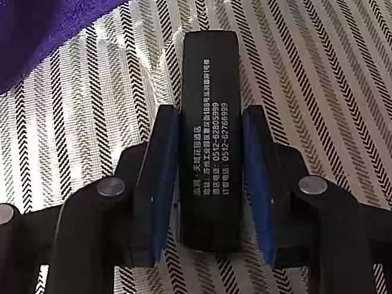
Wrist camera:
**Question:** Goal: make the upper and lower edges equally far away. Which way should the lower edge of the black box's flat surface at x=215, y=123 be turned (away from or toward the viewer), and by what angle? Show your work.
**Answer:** Normal (right, down, forward): (0.02, -0.19, -0.98)
Result: turn it 15° away from the viewer

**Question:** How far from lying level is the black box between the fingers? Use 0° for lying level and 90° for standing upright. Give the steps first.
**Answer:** Ends: upper x=213, y=31; lower x=208, y=252
Axis, lower to upper (right, down, forward): (0.04, -0.98, 0.18)
Up: (0.00, -0.23, -0.97)
Result: 3°

